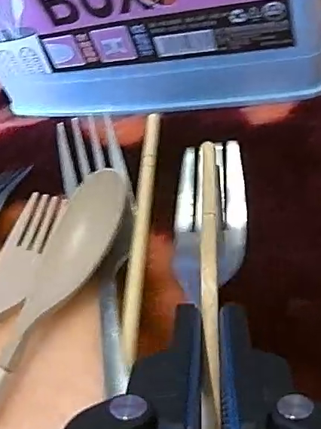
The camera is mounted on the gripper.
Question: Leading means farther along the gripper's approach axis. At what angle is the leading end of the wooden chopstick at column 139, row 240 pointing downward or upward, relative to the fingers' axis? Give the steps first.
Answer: Ends: upper column 155, row 113; lower column 127, row 368
Axis, lower to upper (right, down, forward): [0.07, -0.81, 0.59]
Fingers: [0.09, -0.29, 0.95]
Result: 37 degrees up

